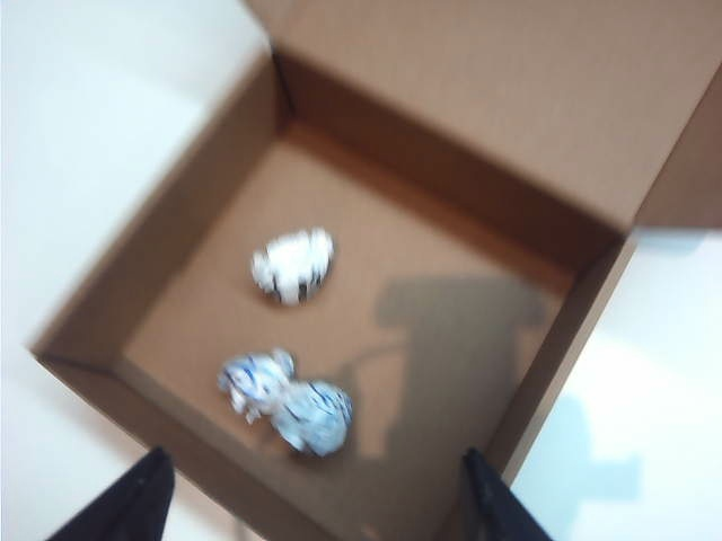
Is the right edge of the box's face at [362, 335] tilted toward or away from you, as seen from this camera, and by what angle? 4° toward me
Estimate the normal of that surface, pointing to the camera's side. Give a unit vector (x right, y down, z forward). x=-0.07, y=-0.26, z=-0.96
